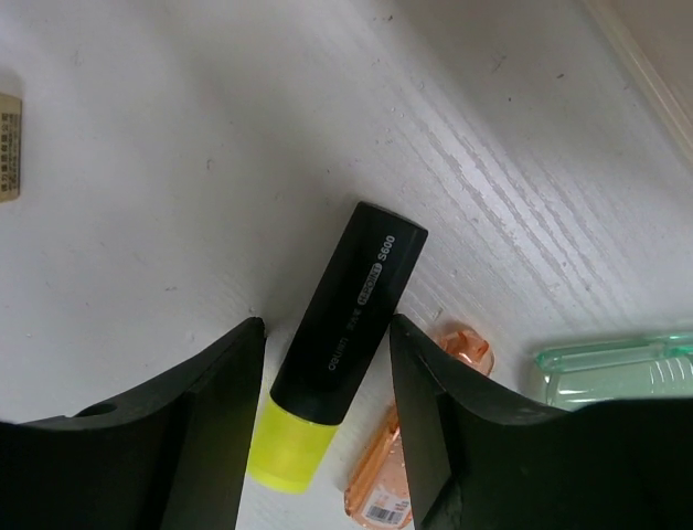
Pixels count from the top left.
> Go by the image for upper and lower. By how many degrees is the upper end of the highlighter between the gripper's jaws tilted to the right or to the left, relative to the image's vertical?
25° right.
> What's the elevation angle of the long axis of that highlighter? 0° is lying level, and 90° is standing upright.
8°.
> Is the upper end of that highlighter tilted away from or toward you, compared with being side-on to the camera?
Toward.
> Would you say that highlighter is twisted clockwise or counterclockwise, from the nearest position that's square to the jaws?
CW.
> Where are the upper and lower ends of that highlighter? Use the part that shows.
(393,212) and (268,487)
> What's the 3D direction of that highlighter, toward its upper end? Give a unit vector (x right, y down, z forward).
(0.40, -0.90, -0.14)
